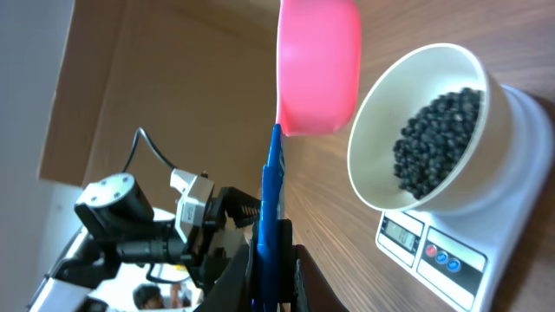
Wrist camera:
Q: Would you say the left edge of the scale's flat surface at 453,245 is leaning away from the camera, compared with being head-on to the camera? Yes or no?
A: yes
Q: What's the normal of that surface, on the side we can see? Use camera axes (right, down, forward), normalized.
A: x=-0.94, y=-0.20, z=-0.28
